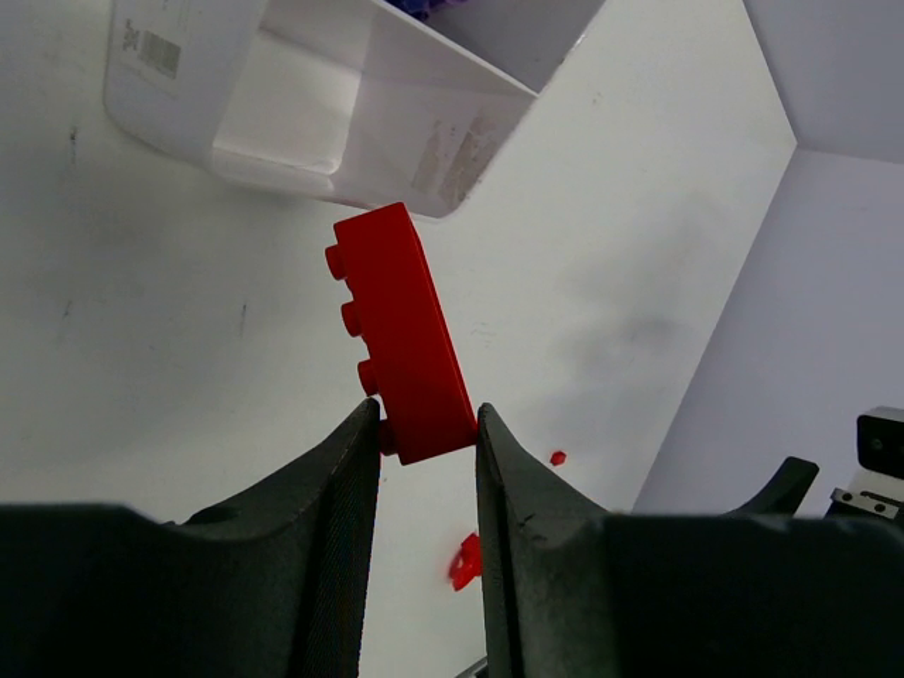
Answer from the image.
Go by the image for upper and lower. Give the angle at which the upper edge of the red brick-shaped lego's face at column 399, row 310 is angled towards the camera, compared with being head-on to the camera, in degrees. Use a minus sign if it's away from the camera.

-8

